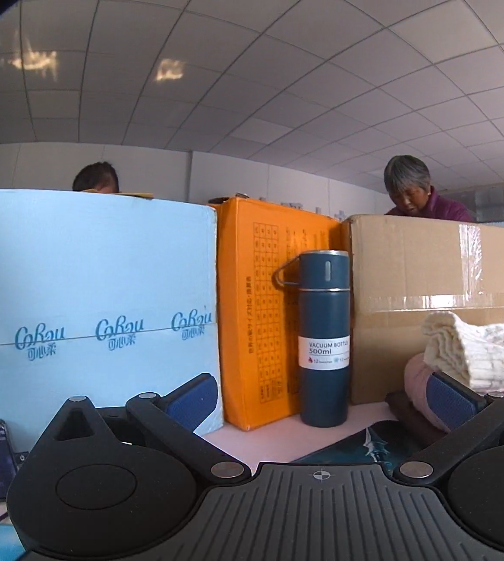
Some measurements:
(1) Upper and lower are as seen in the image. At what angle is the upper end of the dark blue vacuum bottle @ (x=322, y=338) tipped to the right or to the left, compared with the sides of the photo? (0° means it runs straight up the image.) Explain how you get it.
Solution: Ends: upper (x=325, y=250); lower (x=320, y=427)
Result: Right by 1°.
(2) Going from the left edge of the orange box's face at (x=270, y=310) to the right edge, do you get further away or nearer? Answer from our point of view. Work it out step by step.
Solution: Normal (right, down, forward): [0.58, -0.05, -0.81]
Result: Further away.
